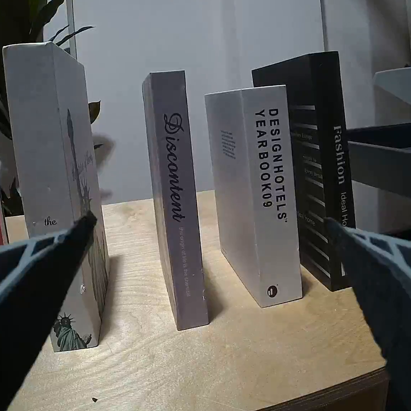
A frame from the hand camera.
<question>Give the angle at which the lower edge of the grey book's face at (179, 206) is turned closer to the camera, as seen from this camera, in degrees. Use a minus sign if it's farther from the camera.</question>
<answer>-16</answer>
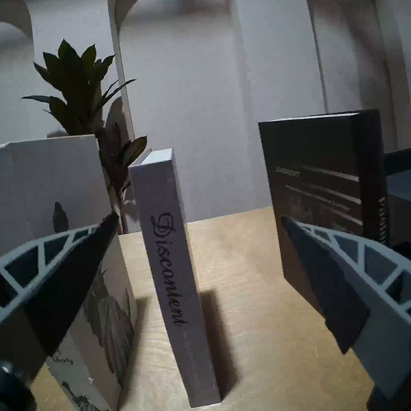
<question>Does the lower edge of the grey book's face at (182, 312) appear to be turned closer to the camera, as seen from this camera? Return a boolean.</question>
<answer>false</answer>
